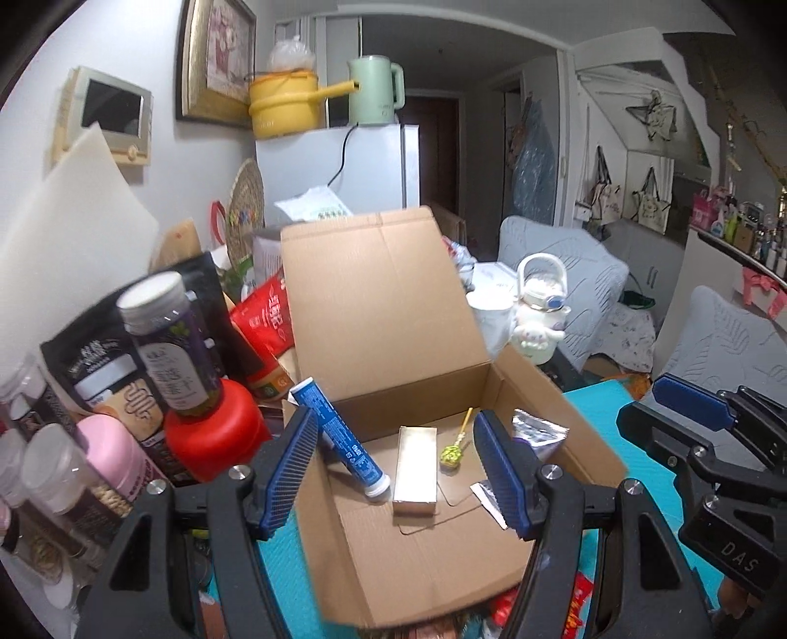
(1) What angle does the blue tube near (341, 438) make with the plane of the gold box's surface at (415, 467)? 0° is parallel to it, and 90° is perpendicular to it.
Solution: 49 degrees
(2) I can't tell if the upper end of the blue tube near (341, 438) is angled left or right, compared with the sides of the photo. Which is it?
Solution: Left
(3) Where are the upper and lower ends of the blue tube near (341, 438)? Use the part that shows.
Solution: (303, 380) and (382, 494)
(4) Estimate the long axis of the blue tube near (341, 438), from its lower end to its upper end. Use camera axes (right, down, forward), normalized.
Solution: (-0.52, -0.86, 0.00)
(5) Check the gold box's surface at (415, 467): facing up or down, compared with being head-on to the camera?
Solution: Up
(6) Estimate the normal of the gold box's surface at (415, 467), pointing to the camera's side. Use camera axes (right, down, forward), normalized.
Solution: (-0.04, -0.85, -0.52)
